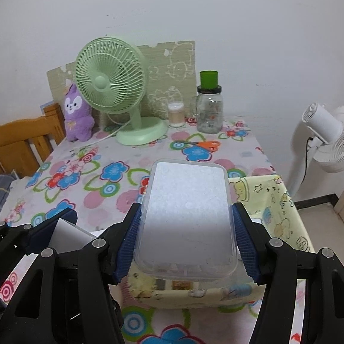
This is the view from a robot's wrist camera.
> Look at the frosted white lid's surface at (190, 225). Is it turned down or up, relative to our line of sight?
Up.
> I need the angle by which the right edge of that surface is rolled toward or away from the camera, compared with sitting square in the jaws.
2° away from the camera.
